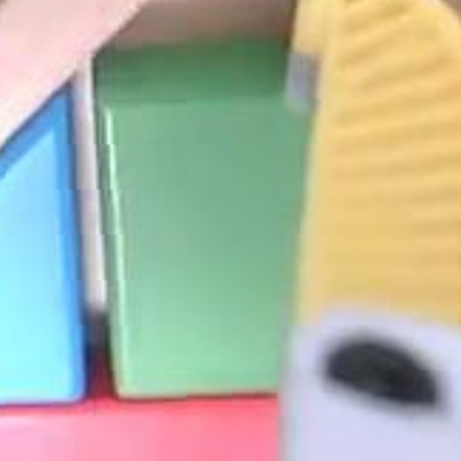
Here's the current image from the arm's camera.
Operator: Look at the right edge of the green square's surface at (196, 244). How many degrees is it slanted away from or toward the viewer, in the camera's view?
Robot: Away by 7 degrees
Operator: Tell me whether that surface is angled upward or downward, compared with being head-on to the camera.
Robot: Down
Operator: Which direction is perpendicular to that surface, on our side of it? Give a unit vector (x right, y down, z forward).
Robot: (0.12, 0.59, -0.80)
